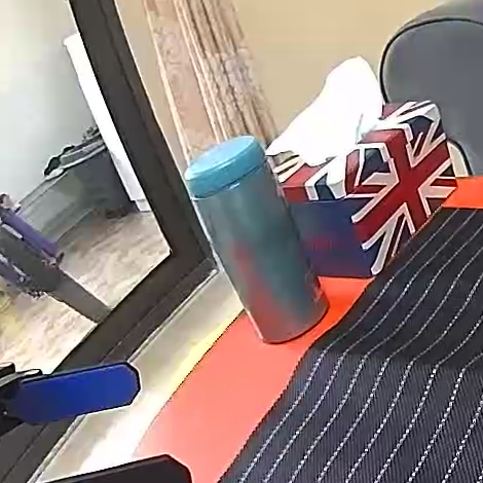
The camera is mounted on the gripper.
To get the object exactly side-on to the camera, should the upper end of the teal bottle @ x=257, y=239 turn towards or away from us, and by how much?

Turn it away from us by 24°

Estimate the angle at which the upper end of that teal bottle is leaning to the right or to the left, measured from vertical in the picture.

Left by 23°

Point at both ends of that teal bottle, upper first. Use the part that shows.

x=218, y=143 and x=300, y=334

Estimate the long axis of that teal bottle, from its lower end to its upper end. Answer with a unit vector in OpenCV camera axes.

x=-0.41, y=-0.83, z=-0.38

